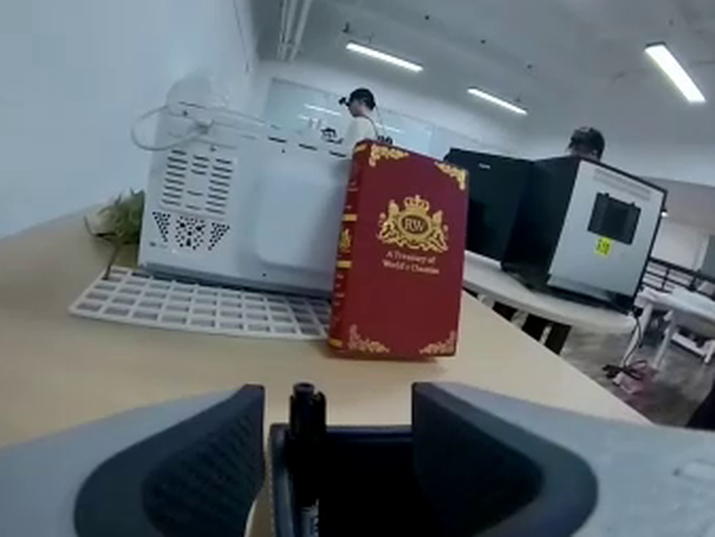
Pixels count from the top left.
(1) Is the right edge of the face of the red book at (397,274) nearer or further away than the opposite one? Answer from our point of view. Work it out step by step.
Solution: Normal (right, down, forward): x=0.32, y=-0.03, z=-0.95
Result: further away
